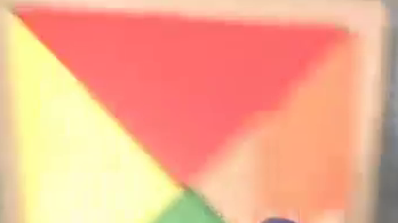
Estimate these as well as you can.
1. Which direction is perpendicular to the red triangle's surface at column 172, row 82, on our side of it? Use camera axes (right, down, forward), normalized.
(-0.20, -0.05, -0.98)
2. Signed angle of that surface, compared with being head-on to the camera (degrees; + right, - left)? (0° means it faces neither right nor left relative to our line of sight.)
-14
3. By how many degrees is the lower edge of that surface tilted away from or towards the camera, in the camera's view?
Towards by 6°.
